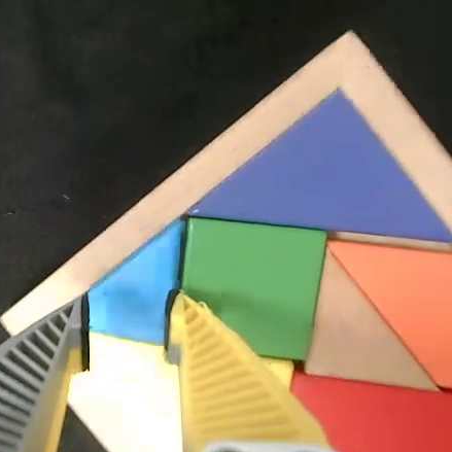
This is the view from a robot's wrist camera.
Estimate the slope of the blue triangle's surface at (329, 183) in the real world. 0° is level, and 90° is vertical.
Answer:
2 degrees
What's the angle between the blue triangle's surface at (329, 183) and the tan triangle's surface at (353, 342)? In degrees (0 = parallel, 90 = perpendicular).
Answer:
2 degrees
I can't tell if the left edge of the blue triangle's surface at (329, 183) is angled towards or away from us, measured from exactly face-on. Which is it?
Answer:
Towards us
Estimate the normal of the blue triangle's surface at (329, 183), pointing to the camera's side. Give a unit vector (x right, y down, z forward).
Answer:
x=0.09, y=0.10, z=-0.99
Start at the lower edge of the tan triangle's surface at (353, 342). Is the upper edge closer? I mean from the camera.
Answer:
Yep
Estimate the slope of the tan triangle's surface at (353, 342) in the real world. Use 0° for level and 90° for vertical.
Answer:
3 degrees
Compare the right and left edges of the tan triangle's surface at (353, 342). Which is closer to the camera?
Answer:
The left edge
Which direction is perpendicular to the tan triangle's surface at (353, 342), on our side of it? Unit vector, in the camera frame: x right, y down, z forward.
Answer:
x=0.09, y=0.08, z=-0.99
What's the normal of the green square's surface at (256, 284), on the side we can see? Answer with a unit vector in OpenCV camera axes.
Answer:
x=0.09, y=0.09, z=-0.99
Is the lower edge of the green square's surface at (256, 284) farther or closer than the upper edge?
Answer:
Farther
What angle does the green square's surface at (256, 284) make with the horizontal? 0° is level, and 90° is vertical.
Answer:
3 degrees
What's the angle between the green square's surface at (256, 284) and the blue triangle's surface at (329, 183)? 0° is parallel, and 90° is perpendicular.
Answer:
1 degree
